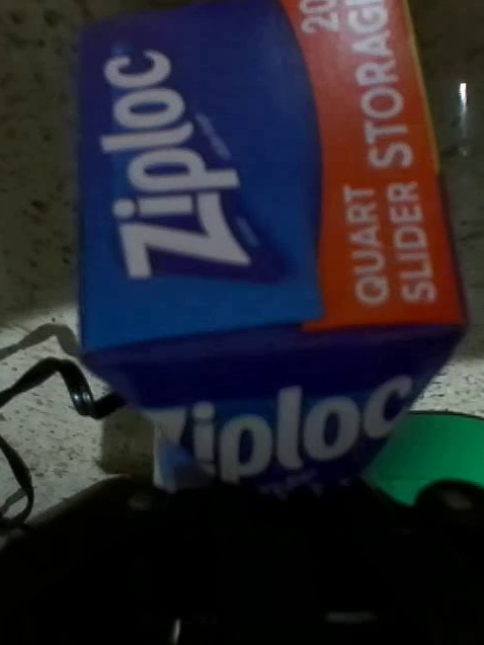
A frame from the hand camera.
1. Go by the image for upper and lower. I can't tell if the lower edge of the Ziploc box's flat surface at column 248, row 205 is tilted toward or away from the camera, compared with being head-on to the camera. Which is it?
Toward the camera.
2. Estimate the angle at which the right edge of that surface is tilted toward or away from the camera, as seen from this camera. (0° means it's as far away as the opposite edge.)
Away from the camera by 6°.
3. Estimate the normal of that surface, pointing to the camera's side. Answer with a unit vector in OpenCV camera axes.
(0.09, -0.38, -0.92)
